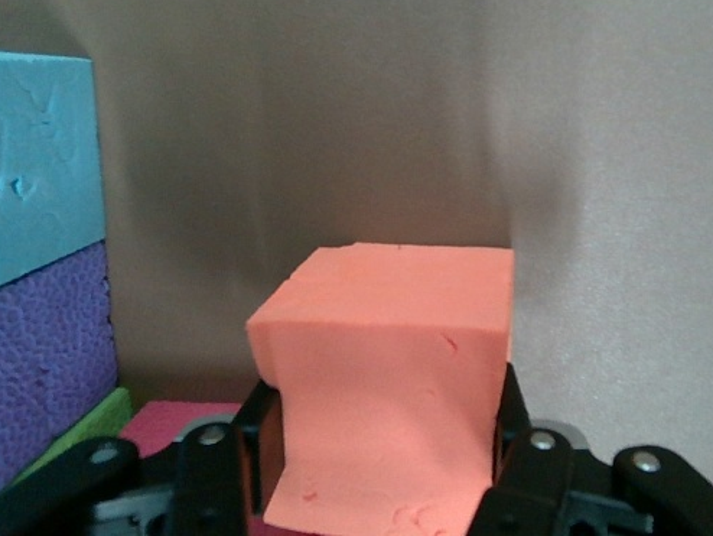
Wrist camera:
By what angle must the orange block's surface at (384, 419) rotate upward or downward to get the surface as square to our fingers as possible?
Turn it 8° up.
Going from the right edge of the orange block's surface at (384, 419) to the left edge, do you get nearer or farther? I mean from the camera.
Farther.
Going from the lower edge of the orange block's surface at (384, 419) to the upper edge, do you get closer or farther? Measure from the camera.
Closer.
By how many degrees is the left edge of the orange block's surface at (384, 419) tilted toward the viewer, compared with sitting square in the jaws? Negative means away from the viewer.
-8
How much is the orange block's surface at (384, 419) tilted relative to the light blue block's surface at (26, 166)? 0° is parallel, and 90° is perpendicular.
89°.
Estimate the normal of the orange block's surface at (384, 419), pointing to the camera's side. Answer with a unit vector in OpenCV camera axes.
[-0.25, 0.35, -0.90]
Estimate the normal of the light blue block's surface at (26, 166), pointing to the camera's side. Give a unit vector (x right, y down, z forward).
[0.97, 0.09, -0.22]
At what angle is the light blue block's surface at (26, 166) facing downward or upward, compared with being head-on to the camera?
4° down.
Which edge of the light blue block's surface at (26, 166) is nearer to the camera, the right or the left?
Left.
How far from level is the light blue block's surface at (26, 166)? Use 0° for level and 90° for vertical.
90°.
